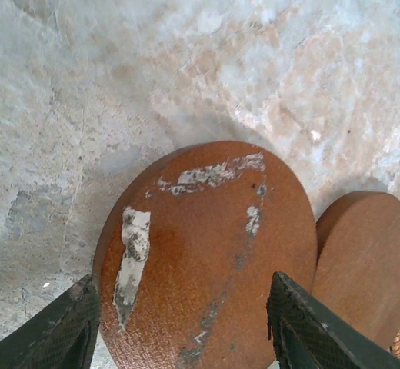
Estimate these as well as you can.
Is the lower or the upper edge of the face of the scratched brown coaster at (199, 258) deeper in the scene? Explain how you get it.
Normal (right, down, forward): x=0.53, y=0.08, z=-0.84
Result: lower
